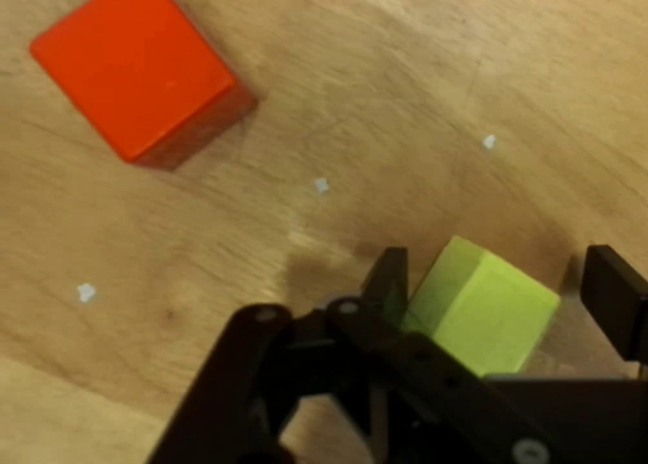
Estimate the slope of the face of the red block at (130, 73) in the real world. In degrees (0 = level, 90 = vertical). 1°.
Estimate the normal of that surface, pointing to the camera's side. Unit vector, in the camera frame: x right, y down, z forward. [-0.06, 0.05, -1.00]
